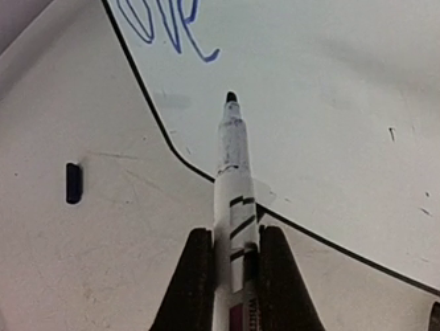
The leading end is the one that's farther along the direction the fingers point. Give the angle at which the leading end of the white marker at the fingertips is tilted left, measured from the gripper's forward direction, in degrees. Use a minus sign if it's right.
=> 1
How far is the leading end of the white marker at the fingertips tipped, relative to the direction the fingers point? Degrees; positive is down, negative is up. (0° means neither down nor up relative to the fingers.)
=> 2
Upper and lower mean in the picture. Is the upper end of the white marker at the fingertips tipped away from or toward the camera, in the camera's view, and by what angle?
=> away by 45 degrees
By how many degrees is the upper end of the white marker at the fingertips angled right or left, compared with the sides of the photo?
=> left by 1 degree
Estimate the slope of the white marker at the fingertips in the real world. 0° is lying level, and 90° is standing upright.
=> 18 degrees
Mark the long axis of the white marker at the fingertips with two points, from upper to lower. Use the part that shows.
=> column 232, row 93 and column 235, row 330
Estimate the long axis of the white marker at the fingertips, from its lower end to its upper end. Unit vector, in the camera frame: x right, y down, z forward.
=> x=0.02, y=-0.68, z=0.73
